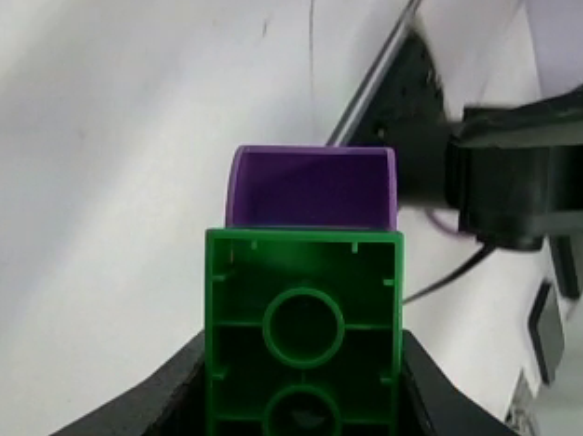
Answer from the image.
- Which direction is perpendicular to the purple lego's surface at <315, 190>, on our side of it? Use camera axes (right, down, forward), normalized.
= x=-0.13, y=-0.04, z=-0.99
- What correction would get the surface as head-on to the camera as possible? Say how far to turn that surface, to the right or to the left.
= turn it to the right by 6°
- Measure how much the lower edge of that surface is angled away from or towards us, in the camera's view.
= towards us by 5°
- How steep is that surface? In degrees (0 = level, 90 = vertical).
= 62°
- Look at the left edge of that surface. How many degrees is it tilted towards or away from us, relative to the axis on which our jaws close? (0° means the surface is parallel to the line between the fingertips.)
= away from us by 4°
